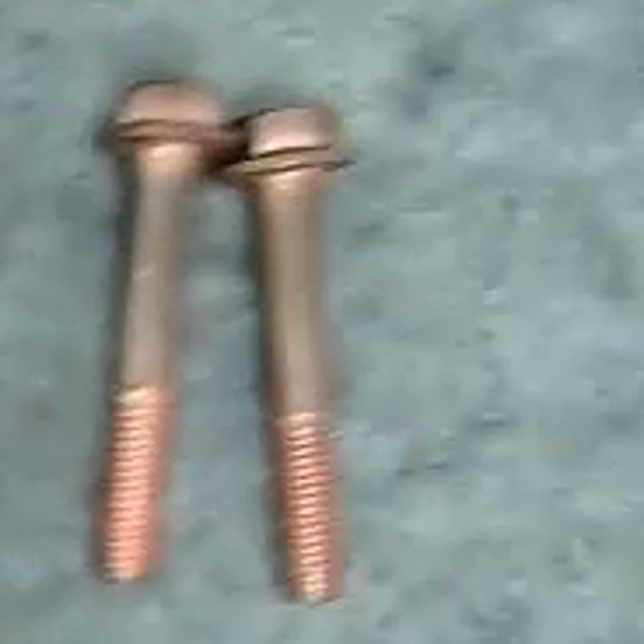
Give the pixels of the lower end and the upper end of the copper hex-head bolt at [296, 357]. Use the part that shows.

[315, 600] and [278, 109]

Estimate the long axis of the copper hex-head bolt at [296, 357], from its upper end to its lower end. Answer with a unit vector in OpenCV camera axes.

x=0.09, y=1.00, z=-0.01

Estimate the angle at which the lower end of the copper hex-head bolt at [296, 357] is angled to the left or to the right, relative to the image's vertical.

Right by 4°

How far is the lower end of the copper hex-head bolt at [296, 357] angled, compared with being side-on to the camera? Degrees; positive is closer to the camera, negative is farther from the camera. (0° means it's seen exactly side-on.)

-1

